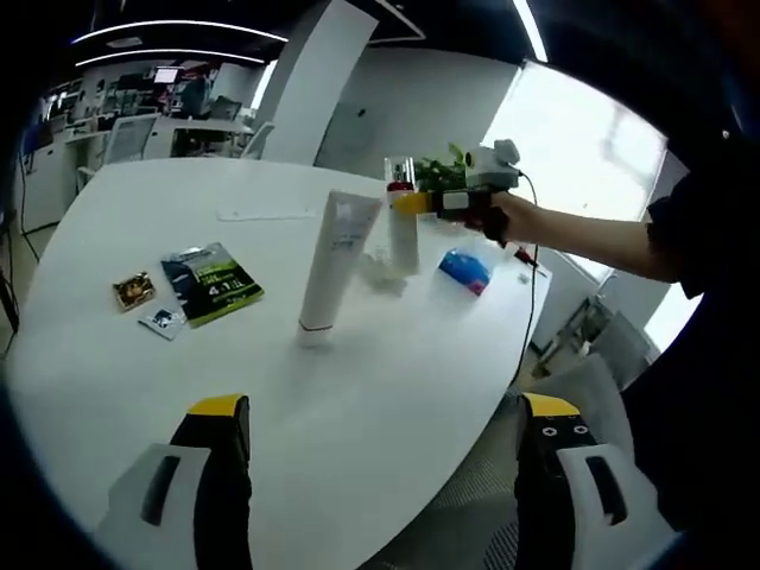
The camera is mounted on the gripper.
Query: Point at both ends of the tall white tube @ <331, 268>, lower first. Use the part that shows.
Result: <311, 346> and <356, 191>
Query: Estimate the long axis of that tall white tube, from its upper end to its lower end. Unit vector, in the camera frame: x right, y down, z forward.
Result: [-0.34, 0.80, 0.50]
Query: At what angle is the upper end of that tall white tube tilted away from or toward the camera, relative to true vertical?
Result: 1 degree away.
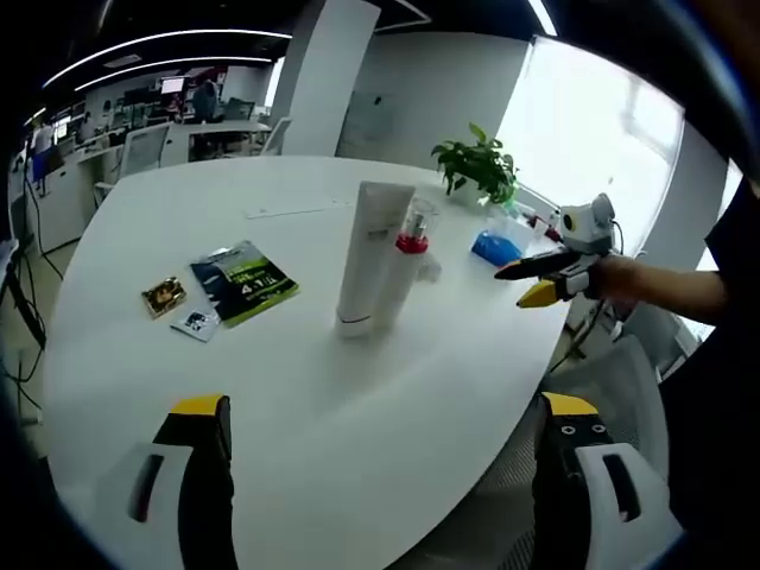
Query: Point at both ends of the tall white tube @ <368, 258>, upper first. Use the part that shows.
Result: <389, 180> and <349, 337>
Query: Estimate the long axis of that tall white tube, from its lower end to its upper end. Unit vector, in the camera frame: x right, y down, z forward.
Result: [0.23, -0.78, -0.58]
